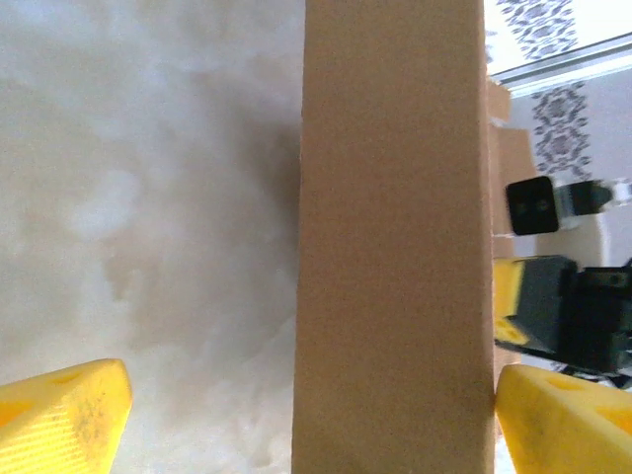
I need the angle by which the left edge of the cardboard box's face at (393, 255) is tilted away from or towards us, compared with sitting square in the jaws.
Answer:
away by 17 degrees
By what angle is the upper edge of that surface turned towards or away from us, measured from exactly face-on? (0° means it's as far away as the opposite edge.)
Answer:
away by 2 degrees
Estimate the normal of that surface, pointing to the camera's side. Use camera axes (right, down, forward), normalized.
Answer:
x=-0.27, y=-0.07, z=-0.96
